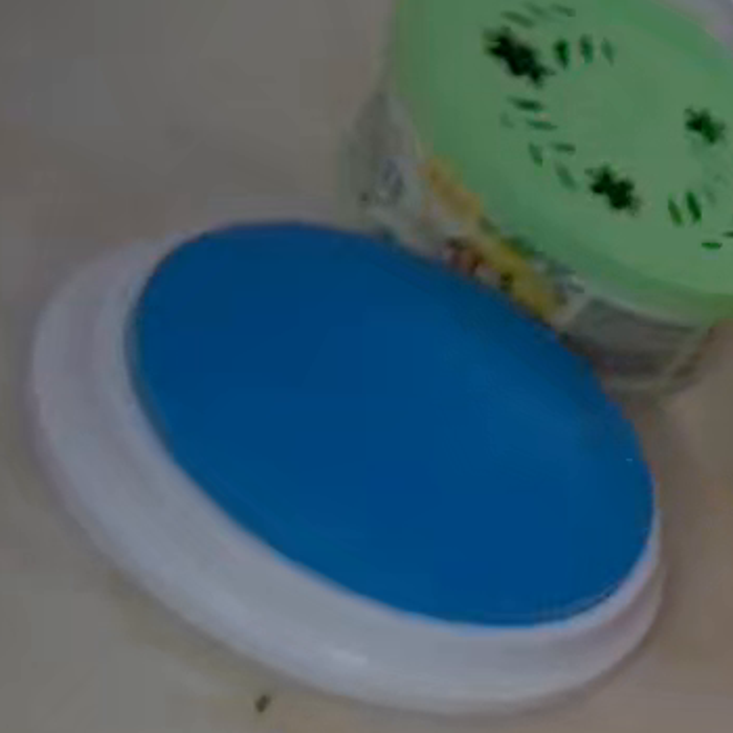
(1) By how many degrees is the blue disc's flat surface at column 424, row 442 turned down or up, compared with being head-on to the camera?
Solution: 25 degrees up
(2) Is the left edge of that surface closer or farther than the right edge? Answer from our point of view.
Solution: closer
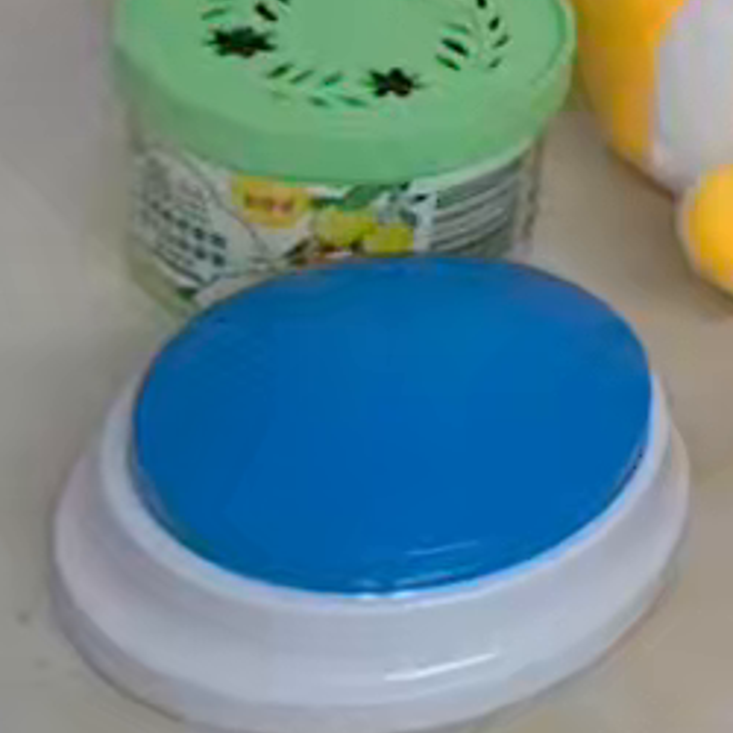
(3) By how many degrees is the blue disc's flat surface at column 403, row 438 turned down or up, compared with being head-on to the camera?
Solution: 40 degrees up
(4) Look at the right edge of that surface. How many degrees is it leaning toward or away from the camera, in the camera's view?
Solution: 4 degrees away
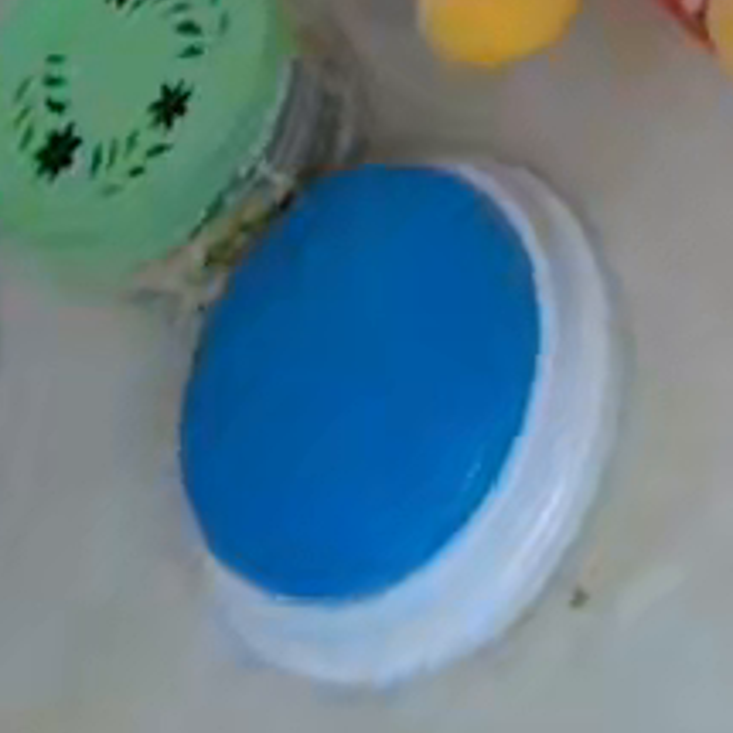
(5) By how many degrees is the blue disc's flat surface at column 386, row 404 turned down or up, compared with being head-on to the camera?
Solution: 13 degrees up
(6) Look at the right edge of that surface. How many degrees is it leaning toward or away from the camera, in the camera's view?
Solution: 22 degrees toward
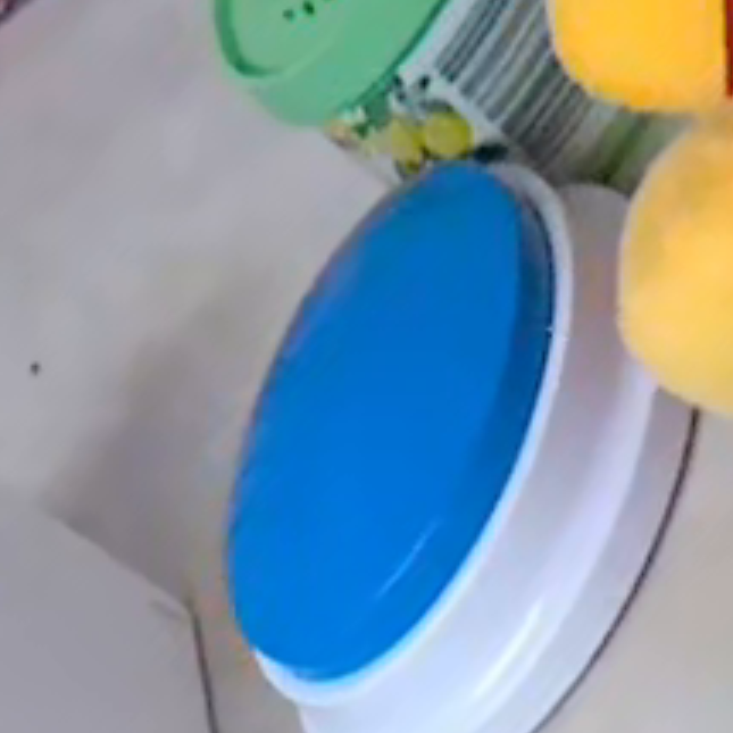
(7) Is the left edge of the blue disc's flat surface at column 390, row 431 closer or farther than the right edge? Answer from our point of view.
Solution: farther
